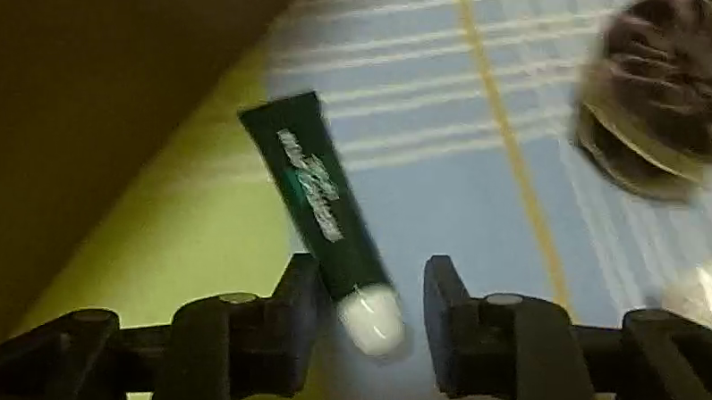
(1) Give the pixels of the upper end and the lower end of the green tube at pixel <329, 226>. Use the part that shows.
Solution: <273, 98> and <389, 351>
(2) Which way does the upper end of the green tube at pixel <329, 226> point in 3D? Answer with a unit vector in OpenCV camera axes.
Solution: [-0.39, -0.79, 0.47]
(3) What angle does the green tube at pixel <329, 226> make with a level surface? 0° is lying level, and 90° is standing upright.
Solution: 10°
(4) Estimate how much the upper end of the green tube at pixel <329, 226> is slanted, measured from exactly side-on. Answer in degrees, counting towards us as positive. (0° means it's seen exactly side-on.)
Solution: -28
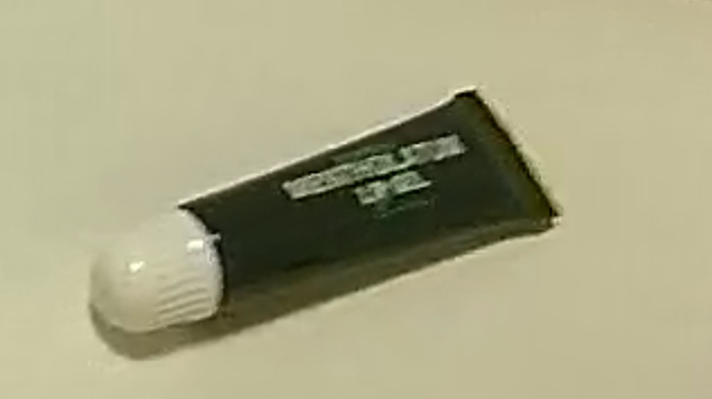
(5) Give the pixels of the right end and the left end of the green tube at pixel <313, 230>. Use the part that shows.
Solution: <534, 144> and <89, 314>
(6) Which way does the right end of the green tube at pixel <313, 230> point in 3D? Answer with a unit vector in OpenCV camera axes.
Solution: [0.76, -0.28, 0.59]
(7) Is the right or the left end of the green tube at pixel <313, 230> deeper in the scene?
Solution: The right end
